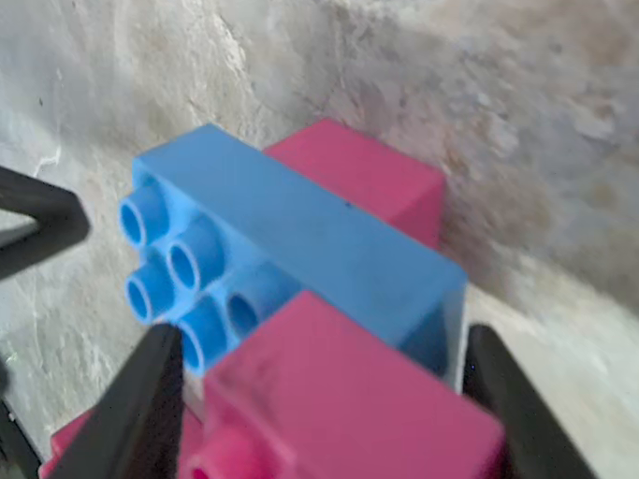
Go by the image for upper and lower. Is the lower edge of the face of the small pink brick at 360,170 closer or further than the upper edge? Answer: closer
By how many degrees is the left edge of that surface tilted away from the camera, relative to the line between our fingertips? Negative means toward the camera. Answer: 2
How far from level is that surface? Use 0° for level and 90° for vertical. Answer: 85°
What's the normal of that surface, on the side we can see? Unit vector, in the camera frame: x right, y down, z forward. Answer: (-0.04, -0.75, -0.65)
